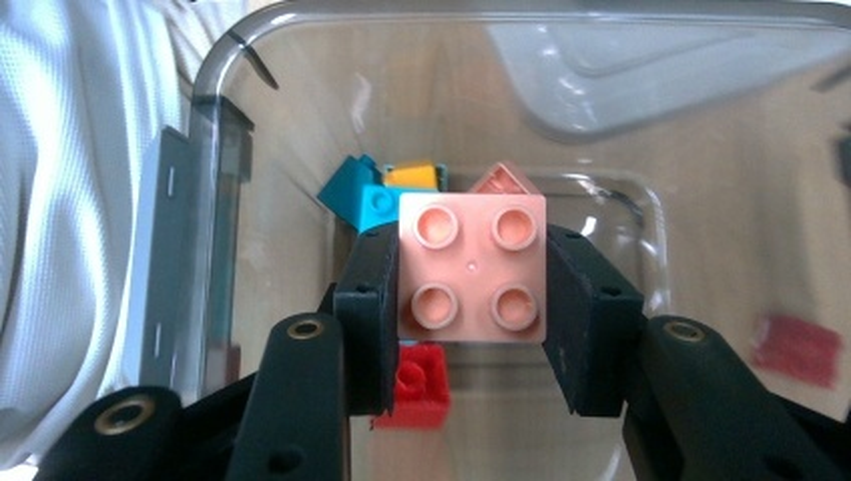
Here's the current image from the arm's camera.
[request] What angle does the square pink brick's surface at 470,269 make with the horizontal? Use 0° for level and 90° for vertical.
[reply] 5 deg
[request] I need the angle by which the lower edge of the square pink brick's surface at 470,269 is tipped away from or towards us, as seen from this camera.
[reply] 1 deg towards us
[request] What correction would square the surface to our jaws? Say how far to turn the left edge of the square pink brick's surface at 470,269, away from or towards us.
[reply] Turn it 3 deg towards us
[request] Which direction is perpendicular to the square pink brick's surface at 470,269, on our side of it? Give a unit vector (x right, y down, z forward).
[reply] x=-0.04, y=-0.09, z=-1.00
